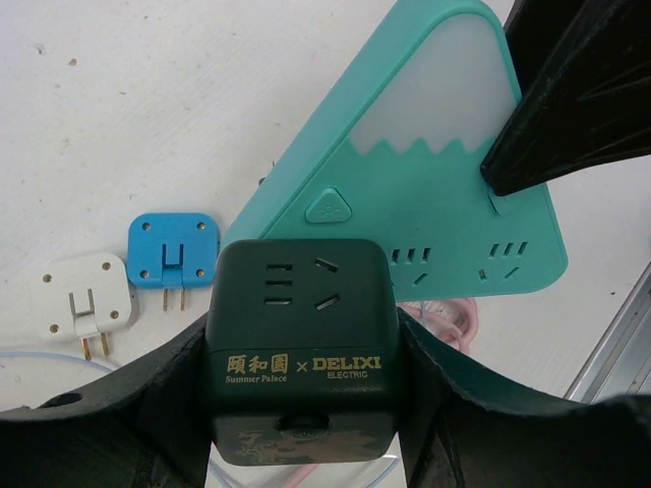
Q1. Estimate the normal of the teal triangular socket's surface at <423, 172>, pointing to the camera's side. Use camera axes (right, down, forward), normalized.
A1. [0.14, 0.59, -0.80]

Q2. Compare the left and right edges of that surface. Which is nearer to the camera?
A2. left

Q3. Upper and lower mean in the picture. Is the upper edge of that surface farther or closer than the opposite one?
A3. closer

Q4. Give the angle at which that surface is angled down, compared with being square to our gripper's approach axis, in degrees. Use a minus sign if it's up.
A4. -11

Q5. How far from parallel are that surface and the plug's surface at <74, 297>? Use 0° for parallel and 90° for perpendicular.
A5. 47°

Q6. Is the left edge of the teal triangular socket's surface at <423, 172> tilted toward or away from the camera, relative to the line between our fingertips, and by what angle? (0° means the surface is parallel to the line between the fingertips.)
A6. 8° toward

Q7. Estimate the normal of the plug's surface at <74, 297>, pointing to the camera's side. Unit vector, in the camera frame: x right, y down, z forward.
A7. [0.12, -0.18, -0.98]

